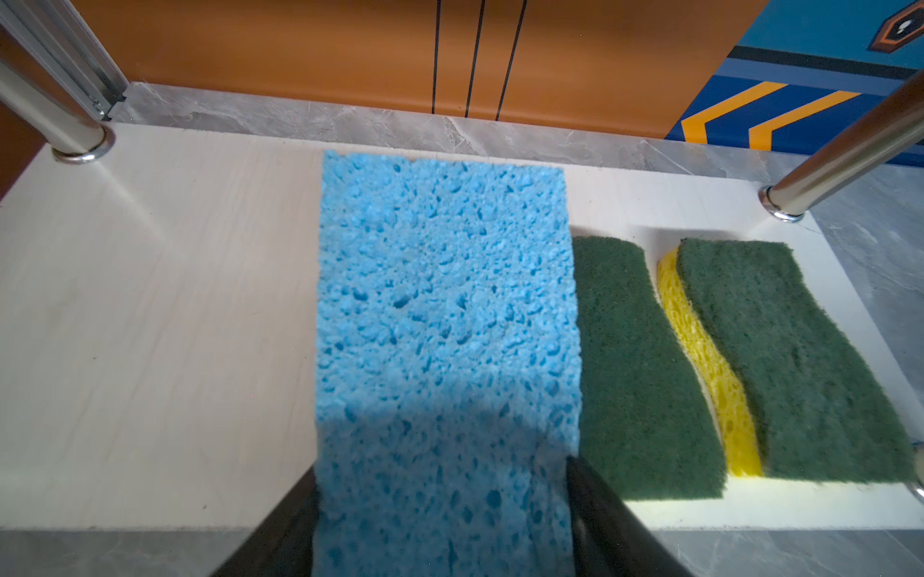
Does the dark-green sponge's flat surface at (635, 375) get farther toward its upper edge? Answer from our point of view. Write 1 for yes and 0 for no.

1

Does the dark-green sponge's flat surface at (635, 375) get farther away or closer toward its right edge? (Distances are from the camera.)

farther away

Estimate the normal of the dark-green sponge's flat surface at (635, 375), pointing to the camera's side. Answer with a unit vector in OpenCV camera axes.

x=0.17, y=-0.42, z=-0.89

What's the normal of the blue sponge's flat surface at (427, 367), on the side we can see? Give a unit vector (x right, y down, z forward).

x=0.22, y=-0.22, z=-0.95

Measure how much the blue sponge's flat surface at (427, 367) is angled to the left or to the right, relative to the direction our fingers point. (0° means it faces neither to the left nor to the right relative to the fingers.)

13 degrees to the right

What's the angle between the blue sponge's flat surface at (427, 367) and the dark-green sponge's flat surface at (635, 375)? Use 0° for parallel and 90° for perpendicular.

12 degrees

